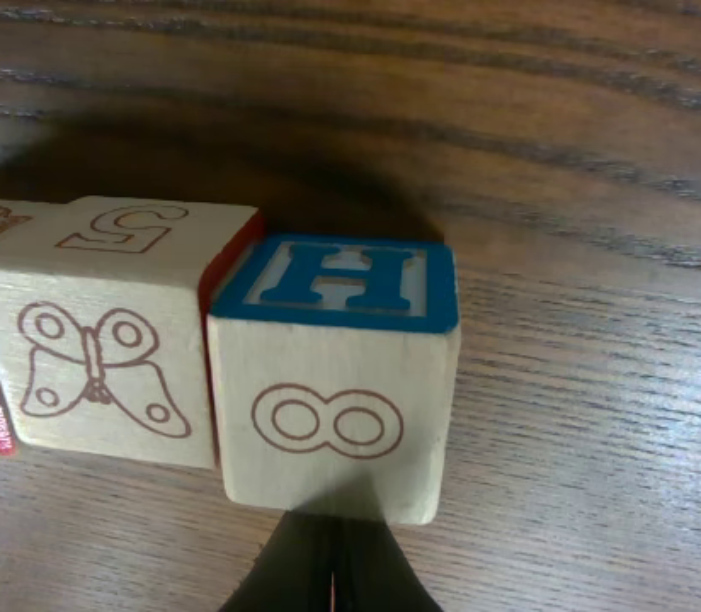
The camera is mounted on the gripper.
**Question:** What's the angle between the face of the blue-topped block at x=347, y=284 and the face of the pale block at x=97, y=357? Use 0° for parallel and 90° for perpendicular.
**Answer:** 88 degrees.

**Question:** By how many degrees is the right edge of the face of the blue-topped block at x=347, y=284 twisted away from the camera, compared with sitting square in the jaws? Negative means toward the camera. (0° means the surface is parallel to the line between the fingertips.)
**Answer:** 1

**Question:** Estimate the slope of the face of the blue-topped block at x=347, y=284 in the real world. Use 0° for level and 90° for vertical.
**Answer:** 88 degrees.

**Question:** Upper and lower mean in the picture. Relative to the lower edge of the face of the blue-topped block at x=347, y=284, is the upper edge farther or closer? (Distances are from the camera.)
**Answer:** Farther.

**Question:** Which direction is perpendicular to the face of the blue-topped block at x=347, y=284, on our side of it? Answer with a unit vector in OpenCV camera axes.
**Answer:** x=0.03, y=-0.88, z=-0.48

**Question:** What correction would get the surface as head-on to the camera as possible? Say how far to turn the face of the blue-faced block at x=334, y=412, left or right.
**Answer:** Turn it 9 degrees right.

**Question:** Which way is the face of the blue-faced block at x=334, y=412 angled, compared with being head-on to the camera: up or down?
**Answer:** Down.

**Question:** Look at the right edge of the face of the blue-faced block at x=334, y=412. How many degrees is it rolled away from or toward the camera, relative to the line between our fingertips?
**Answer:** 7 degrees toward the camera.

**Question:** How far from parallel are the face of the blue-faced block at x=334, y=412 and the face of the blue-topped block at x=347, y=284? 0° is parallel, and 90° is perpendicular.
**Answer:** 88 degrees.

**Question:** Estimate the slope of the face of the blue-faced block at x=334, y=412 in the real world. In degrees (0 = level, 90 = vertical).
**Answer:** 2 degrees.

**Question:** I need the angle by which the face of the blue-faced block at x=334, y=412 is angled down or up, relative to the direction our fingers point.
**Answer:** 1 degree down.

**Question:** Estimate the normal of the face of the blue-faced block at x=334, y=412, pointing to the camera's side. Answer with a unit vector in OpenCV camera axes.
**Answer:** x=-0.09, y=0.44, z=-0.90

